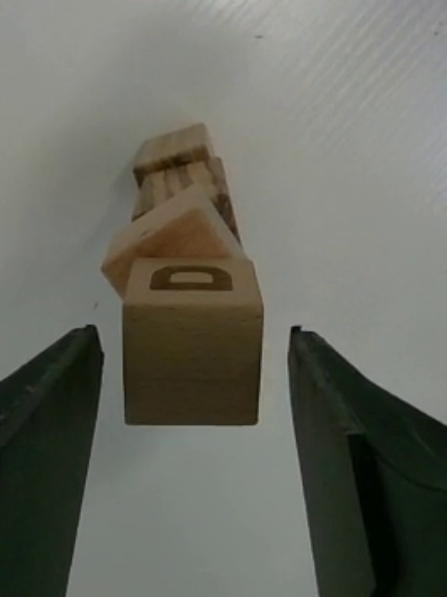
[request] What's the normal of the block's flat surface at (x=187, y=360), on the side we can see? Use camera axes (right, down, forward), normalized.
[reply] [-0.04, 0.35, -0.94]
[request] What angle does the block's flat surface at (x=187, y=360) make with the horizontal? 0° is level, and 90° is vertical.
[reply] 5°
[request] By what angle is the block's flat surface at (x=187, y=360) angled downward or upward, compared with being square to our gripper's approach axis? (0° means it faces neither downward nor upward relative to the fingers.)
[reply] 33° up
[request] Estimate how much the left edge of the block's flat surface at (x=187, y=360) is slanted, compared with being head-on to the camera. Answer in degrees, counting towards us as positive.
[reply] -6
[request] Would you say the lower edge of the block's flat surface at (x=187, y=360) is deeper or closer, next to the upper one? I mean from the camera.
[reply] deeper
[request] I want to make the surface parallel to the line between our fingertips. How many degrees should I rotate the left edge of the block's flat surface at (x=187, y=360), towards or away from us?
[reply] turn it 3° towards us
